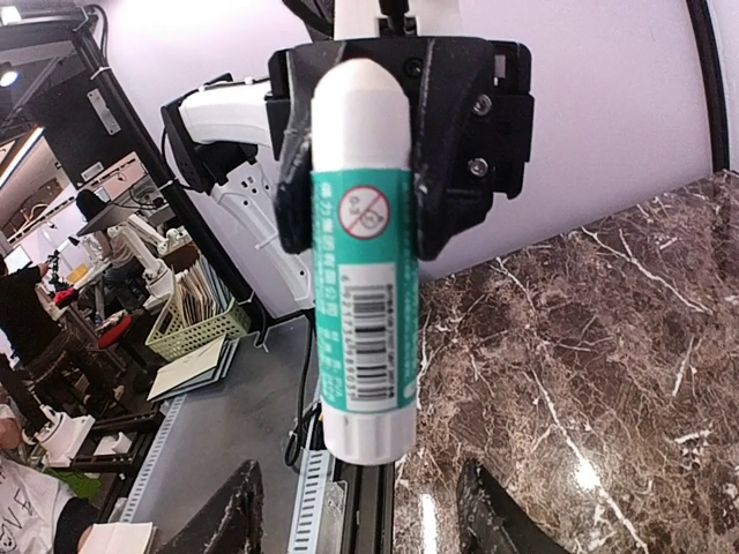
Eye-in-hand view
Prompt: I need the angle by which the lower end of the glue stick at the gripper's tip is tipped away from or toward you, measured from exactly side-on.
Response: away from me by 14 degrees

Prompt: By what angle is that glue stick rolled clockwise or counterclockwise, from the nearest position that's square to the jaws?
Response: counterclockwise by 1 degree

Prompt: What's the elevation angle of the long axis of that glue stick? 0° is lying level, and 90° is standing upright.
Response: 59 degrees

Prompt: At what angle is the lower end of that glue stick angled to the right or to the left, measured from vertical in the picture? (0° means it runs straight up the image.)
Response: to the right by 1 degree

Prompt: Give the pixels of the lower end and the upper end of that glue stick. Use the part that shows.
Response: column 368, row 464 and column 361, row 59

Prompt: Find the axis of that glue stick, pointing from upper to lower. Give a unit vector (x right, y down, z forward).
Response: x=0.01, y=0.98, z=0.22

